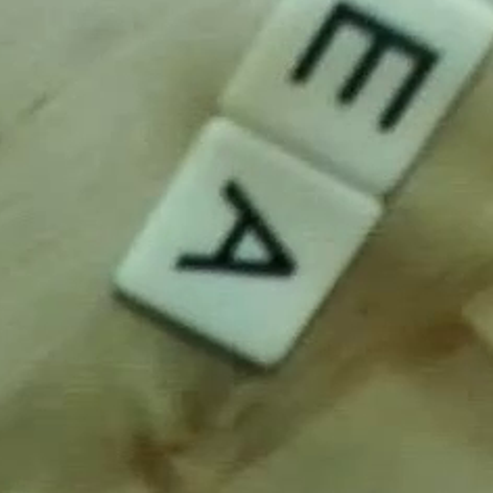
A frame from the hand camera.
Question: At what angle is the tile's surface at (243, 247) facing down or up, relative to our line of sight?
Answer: 12° down

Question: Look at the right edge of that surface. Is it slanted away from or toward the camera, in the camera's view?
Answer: away from the camera

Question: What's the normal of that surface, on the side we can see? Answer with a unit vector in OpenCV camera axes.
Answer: (0.16, 0.20, -0.97)

